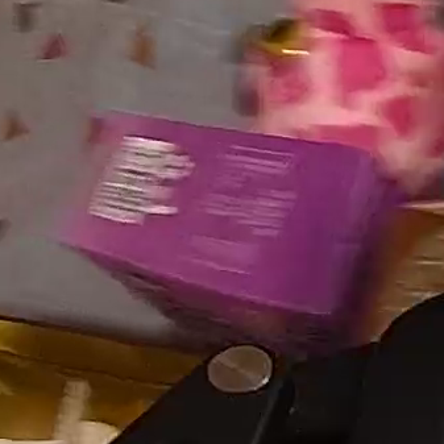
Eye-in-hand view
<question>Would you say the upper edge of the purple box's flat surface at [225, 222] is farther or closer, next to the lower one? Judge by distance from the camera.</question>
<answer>Farther.</answer>
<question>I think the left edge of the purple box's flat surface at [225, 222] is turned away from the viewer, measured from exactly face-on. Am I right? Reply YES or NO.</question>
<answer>YES</answer>
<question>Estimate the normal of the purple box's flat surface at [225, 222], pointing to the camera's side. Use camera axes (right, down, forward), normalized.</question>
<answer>x=-0.52, y=-0.42, z=-0.75</answer>
